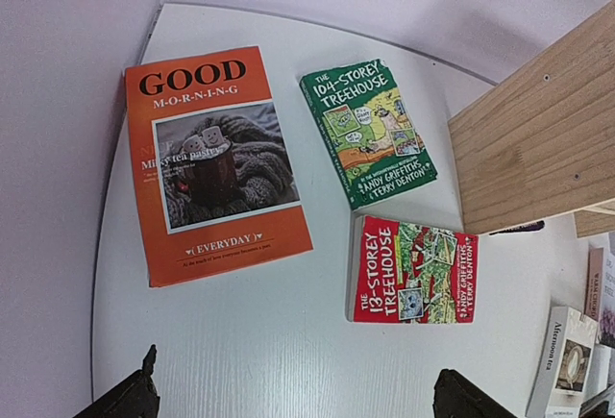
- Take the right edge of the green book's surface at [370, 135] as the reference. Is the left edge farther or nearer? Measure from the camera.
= Nearer
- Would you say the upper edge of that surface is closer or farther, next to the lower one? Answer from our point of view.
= Farther
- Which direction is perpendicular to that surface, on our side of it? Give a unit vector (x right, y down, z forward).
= [0.21, -0.20, -0.96]
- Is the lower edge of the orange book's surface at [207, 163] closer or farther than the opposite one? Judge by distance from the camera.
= Closer
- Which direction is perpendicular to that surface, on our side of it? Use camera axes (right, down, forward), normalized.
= [0.23, -0.24, -0.94]
